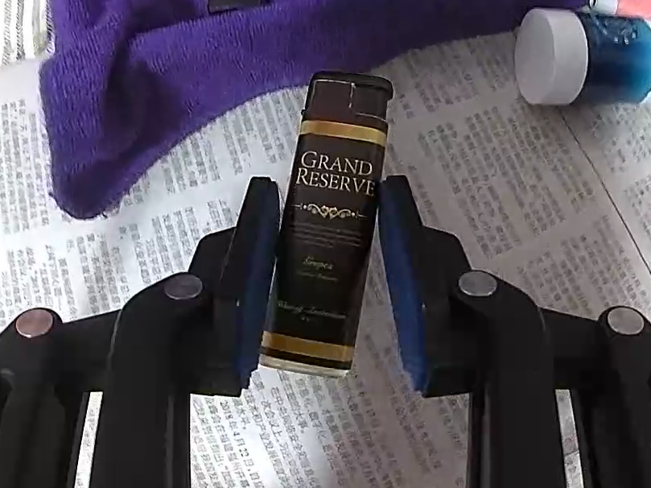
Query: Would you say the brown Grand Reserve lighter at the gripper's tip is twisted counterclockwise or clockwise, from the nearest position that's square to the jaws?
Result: CW.
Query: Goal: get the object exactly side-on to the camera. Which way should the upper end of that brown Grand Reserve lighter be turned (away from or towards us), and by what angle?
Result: Turn it 10 deg towards us.
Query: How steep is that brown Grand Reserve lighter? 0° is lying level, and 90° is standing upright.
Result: 5 deg.
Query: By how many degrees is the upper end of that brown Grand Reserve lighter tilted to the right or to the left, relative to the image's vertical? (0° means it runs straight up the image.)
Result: 8 deg right.
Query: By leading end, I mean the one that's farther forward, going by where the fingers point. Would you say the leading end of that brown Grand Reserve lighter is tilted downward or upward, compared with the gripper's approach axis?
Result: Up.
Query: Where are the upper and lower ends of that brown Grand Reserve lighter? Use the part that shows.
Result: <347, 72> and <307, 373>
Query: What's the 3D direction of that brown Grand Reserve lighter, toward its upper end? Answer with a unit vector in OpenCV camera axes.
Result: (0.13, -0.99, 0.11)
